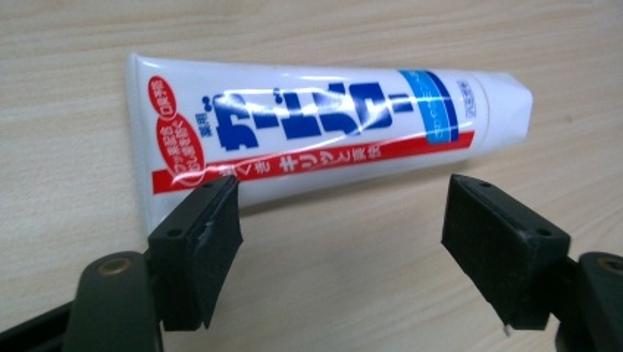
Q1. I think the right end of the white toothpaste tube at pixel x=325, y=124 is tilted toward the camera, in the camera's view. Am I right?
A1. No.

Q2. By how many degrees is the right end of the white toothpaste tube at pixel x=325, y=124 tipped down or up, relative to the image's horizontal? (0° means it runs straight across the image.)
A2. 3° up.

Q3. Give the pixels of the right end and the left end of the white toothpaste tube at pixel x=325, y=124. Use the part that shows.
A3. x=530, y=114 and x=132, y=133

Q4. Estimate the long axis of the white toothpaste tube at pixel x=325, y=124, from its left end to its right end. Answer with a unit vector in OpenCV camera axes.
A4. [0.98, -0.08, 0.17]

